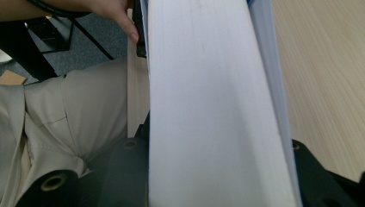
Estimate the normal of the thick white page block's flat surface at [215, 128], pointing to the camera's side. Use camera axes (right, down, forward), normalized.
x=-0.07, y=-0.31, z=-0.95
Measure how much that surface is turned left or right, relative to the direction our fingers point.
5 deg left
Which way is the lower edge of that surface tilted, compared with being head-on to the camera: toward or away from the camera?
Toward
